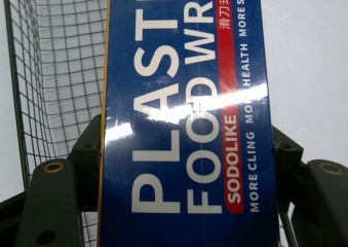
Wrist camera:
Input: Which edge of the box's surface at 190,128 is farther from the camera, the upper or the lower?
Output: upper
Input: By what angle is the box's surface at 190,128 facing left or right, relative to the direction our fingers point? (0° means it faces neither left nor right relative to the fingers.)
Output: 3 degrees left
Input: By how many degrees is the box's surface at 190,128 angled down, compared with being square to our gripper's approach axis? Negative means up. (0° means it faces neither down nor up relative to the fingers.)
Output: -29
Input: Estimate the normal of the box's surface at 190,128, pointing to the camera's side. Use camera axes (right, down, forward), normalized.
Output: x=0.05, y=-0.19, z=-0.98
